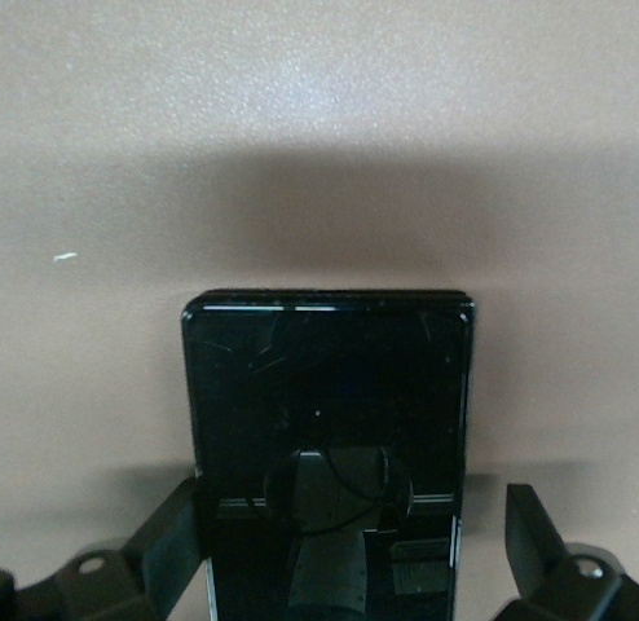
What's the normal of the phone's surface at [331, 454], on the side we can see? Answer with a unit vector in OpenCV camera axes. [-0.10, 0.25, -0.96]
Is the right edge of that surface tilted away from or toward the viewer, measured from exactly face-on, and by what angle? 5 degrees toward
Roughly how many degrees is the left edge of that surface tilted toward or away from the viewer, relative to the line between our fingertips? 2 degrees toward
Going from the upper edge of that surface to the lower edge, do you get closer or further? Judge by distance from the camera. Further
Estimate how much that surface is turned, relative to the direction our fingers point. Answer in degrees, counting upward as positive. -8
